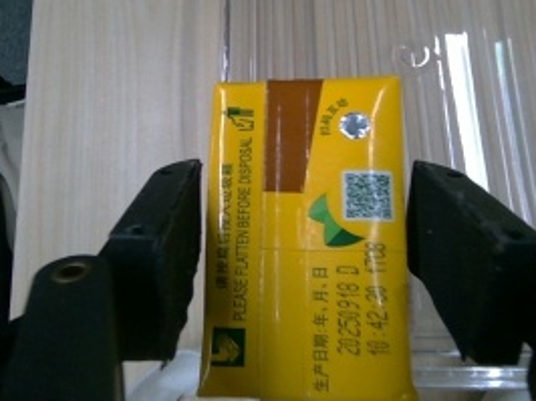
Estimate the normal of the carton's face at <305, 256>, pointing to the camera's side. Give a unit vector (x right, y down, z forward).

[-0.10, -0.15, -0.98]

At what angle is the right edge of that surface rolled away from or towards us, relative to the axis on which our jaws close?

Towards by 7 degrees.

